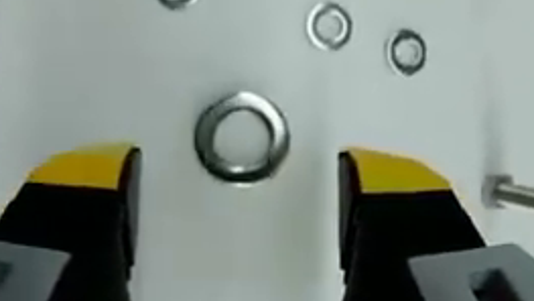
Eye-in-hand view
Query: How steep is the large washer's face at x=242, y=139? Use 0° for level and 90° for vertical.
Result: 0 degrees
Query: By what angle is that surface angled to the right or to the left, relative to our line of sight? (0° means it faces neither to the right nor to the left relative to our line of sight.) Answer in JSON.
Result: {"direction": "right", "degrees": 4}
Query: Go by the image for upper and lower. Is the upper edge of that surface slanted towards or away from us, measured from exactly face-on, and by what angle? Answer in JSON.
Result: {"direction": "towards", "degrees": 5}
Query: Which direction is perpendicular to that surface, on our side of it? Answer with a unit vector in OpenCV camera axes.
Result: x=0.13, y=0.10, z=-0.99
